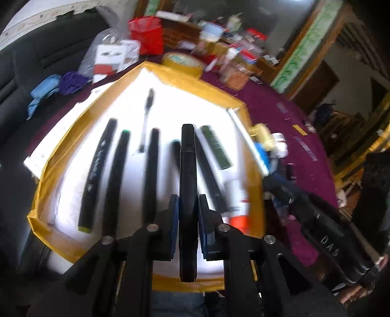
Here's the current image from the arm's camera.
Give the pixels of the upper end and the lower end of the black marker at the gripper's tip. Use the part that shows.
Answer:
(188, 123) and (188, 282)
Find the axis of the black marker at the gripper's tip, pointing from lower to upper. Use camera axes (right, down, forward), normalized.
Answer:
x=-0.02, y=-0.88, z=0.48
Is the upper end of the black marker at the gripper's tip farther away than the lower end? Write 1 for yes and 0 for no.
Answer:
1
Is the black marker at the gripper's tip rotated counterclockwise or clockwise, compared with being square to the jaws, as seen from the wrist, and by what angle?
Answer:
0°.
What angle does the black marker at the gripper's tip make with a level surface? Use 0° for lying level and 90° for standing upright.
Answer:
5°.
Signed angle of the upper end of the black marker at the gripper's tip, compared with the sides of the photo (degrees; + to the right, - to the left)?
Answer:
0
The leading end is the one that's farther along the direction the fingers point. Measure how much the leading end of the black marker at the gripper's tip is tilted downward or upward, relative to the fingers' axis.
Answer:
47° upward.
